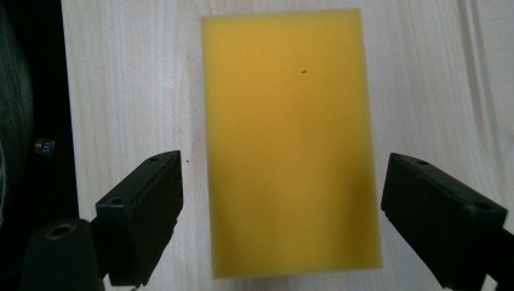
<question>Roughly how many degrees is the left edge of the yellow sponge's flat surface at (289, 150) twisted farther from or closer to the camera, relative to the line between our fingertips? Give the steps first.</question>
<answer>Normal (right, down, forward): x=-0.02, y=-0.05, z=-1.00
Line between the fingertips: x=1.00, y=0.01, z=0.01
Result: Farther by 1°</answer>
